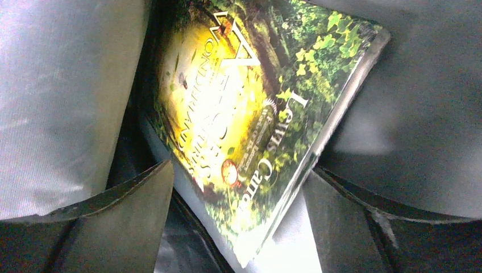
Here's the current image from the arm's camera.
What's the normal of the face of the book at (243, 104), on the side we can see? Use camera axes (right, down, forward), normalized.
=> [-0.67, 0.04, -0.74]
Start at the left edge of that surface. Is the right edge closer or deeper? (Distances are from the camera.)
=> closer
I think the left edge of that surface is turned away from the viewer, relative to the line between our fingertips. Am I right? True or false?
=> true
